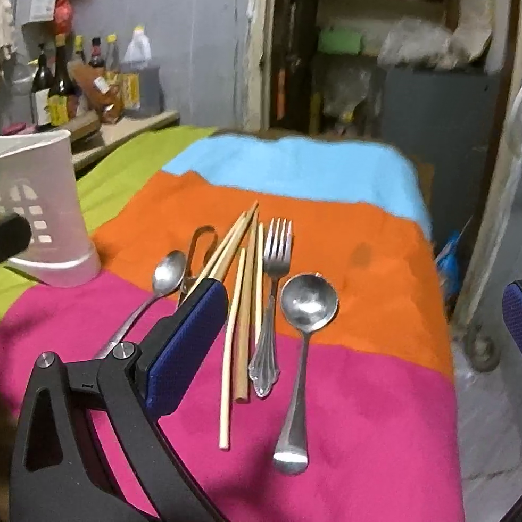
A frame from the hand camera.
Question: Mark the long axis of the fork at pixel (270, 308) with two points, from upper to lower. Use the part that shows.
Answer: (283, 219) and (261, 397)

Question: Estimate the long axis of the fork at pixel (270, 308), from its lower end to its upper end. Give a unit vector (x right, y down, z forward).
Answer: x=0.14, y=-0.60, z=0.79

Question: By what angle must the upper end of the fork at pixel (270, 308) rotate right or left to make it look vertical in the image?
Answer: turn it 7 degrees left

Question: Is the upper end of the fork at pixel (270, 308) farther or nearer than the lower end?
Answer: farther

